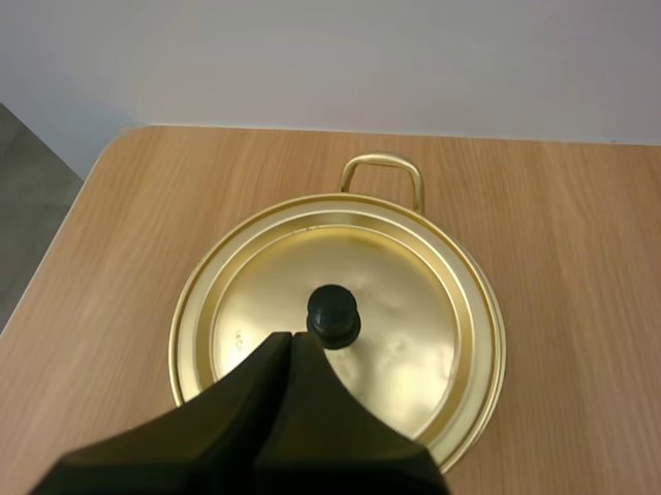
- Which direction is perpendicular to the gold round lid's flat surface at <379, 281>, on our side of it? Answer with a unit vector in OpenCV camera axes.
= [-0.03, -0.50, -0.86]
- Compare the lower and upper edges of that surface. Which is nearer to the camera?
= lower
